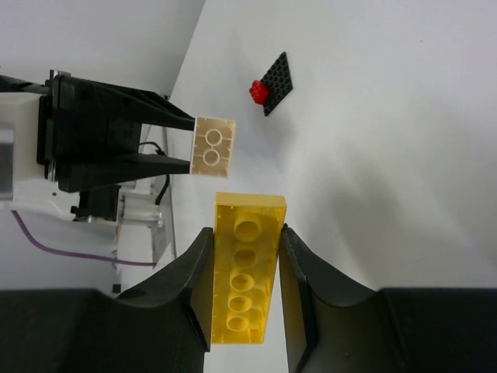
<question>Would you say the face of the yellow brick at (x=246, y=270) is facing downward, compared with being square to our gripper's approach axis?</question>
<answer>nope</answer>
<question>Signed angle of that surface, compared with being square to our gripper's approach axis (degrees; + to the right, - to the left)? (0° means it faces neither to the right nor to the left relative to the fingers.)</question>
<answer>3</answer>
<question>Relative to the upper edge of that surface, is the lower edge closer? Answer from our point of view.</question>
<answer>nope</answer>
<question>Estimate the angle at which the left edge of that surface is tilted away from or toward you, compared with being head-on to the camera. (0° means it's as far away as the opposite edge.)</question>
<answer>toward by 3 degrees</answer>
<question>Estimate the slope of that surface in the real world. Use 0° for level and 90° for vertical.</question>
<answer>69 degrees</answer>
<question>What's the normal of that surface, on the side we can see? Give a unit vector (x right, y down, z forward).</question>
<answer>[0.05, 0.41, -0.91]</answer>
